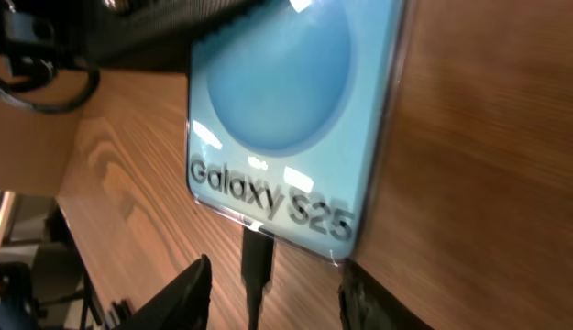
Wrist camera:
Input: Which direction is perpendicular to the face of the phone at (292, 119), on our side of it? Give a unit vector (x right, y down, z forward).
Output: x=-0.55, y=0.16, z=-0.82
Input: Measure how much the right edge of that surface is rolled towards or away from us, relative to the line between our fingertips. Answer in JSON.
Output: {"direction": "towards", "degrees": 35}
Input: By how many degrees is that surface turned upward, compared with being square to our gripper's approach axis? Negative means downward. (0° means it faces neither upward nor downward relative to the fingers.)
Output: 13
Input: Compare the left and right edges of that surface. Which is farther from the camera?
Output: Left
